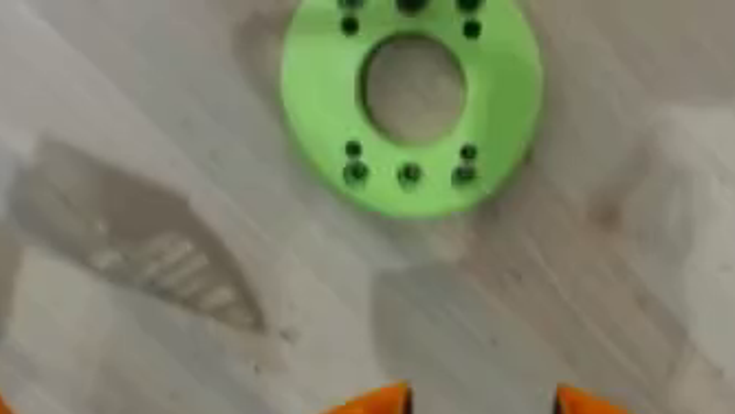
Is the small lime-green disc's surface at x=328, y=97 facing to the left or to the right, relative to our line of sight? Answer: to the left
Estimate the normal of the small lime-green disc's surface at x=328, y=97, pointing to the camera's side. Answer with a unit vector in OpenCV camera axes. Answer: x=-0.11, y=0.19, z=-0.98
